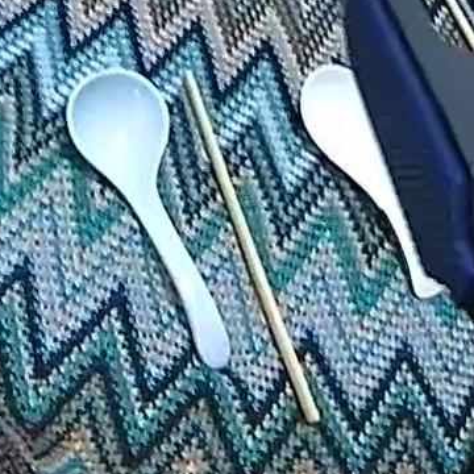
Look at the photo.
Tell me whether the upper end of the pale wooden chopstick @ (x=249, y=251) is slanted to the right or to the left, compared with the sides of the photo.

left

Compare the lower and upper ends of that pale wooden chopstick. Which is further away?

upper

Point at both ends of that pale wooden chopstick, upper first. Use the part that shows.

(x=185, y=73) and (x=314, y=424)

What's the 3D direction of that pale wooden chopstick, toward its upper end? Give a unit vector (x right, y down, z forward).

(-0.31, -0.89, 0.34)

